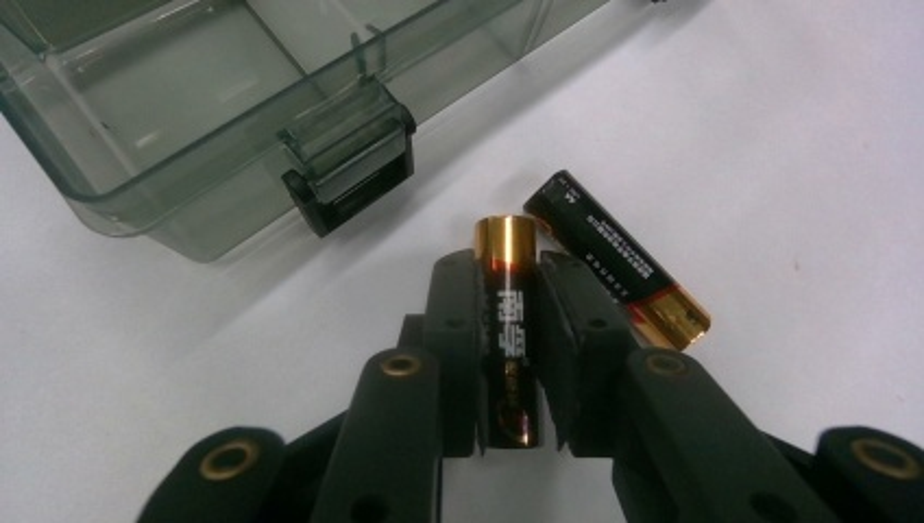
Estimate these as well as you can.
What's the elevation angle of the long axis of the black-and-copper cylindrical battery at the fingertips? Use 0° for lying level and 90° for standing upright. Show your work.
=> Ends: lower (515, 447); upper (504, 216)
Axis, upper to lower (right, down, forward): [0.03, 0.99, -0.15]
Up: [0.15, -0.22, -0.96]
Result: 4 degrees
